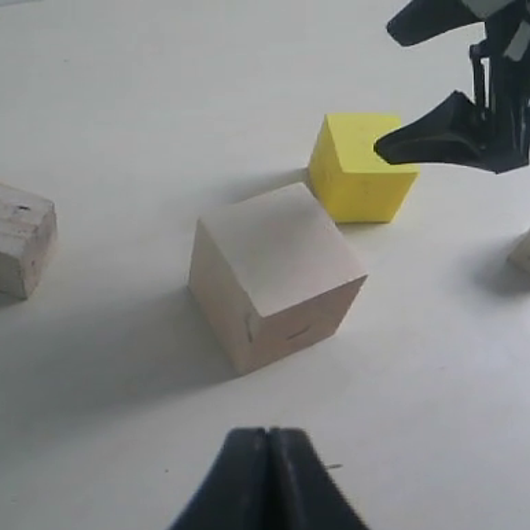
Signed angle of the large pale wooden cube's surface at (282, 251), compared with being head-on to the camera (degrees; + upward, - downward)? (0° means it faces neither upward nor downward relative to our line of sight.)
36
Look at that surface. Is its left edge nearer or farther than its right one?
nearer
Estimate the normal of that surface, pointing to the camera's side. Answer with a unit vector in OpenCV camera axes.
(0.18, -0.56, -0.81)
